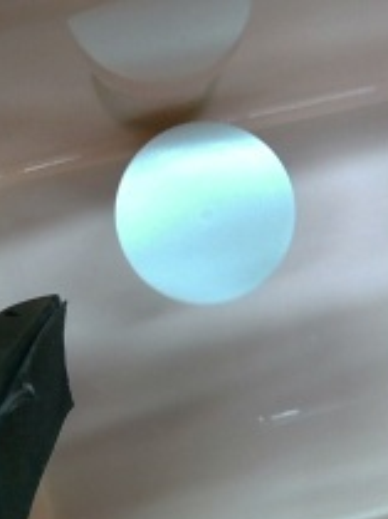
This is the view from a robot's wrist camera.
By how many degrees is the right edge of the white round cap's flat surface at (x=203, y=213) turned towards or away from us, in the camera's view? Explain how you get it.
Normal (right, down, forward): (0.07, 0.14, -0.99)
Result: Away from us by 5 degrees.
